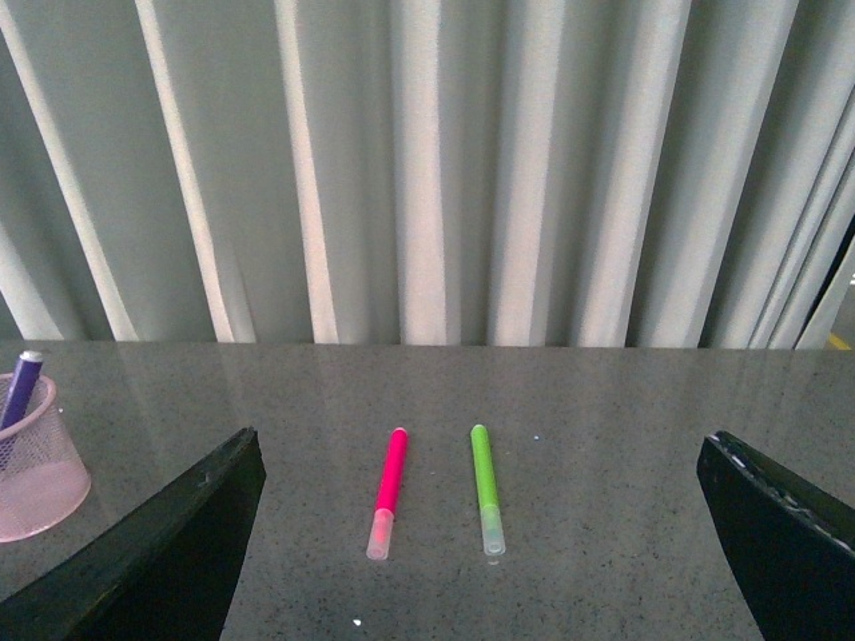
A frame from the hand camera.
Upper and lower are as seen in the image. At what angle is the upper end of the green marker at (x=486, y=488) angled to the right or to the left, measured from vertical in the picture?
8 deg left
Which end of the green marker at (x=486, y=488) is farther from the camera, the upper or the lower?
upper
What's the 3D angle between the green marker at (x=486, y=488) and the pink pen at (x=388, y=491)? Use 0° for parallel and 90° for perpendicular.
5 deg
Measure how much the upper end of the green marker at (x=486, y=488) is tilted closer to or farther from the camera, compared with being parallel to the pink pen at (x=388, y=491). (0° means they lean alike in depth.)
0 deg
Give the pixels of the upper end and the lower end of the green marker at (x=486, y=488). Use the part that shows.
(x=478, y=425) and (x=495, y=555)
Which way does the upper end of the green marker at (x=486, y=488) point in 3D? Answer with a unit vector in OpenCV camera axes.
[-0.01, -0.48, 0.88]
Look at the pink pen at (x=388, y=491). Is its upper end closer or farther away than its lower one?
farther away
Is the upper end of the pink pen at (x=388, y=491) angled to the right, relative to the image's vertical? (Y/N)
Y
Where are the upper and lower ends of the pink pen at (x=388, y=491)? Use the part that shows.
(x=401, y=427) and (x=375, y=559)
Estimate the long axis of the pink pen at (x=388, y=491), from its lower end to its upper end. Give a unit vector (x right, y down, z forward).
[0.09, -0.49, 0.87]
